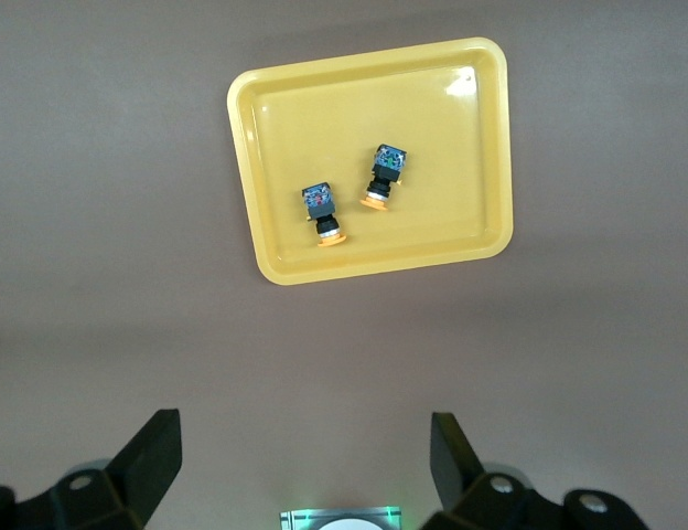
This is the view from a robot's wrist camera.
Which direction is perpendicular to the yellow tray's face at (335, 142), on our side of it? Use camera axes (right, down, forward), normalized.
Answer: [0.03, 0.25, -0.97]
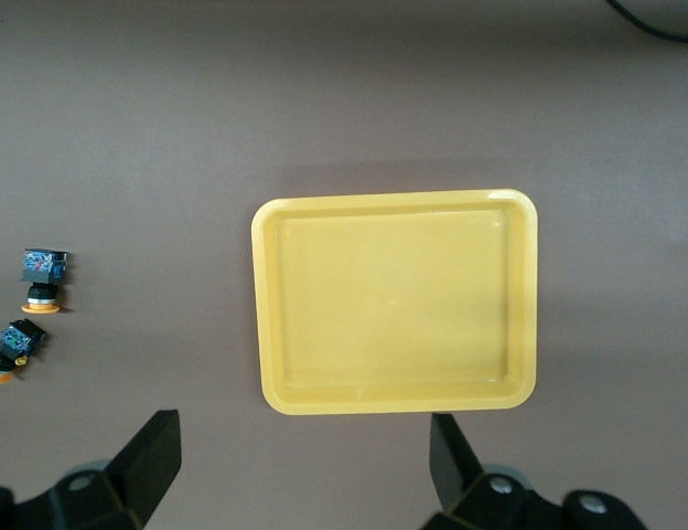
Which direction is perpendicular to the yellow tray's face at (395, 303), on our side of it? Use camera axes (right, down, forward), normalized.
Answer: [-0.02, 0.10, -0.99]
